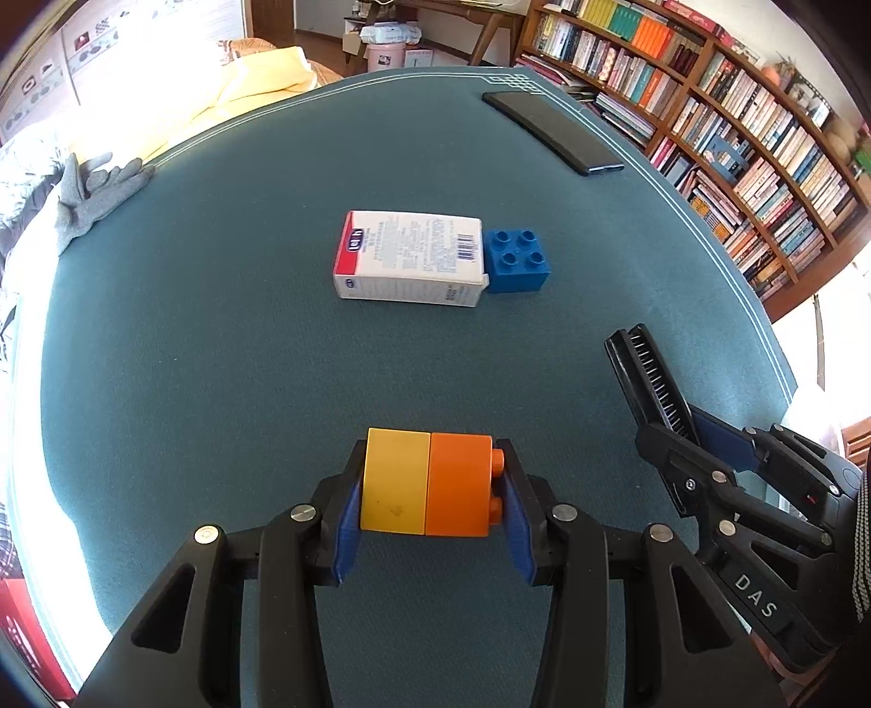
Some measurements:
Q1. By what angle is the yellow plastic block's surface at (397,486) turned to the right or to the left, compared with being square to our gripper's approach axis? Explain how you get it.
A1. Normal (right, down, forward): [0.08, -0.42, -0.90]
Fingers: [-0.03, -0.24, 0.97]
Result: To the right by 4 degrees.

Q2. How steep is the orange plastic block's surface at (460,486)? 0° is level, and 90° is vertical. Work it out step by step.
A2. Normal (right, down, forward): [0.09, -0.40, -0.91]
Up: [0.09, -0.39, -0.92]
Result: 0 degrees.

